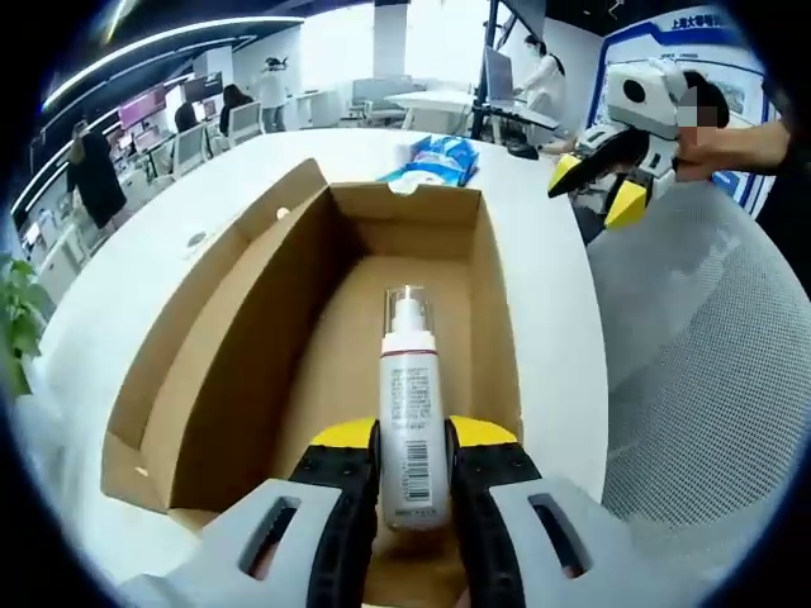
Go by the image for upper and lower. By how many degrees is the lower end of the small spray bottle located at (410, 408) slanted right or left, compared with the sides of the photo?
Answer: Right by 1 degree
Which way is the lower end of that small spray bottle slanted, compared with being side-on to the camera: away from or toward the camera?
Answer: Toward
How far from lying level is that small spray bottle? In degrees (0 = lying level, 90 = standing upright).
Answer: 3 degrees
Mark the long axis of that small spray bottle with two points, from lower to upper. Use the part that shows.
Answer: (412, 529) and (409, 285)
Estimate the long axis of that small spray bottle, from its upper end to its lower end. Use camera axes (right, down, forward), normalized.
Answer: (0.00, 0.79, -0.61)
